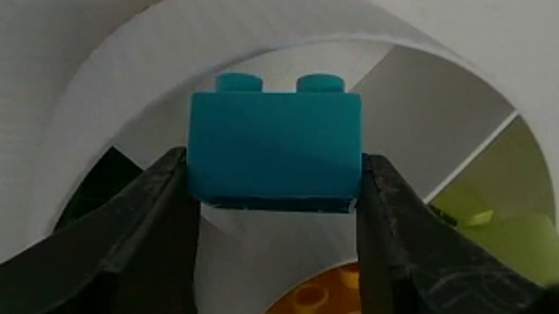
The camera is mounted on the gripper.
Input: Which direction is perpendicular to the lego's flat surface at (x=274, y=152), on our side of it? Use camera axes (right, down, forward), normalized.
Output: [-0.06, -0.12, -0.99]
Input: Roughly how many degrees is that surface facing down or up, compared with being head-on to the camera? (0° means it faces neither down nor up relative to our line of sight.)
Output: 7 degrees up
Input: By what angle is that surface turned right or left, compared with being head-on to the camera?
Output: 4 degrees left
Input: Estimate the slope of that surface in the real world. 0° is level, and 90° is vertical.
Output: 38 degrees
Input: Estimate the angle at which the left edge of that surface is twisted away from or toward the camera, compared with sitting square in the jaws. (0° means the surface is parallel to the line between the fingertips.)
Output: 1 degree away
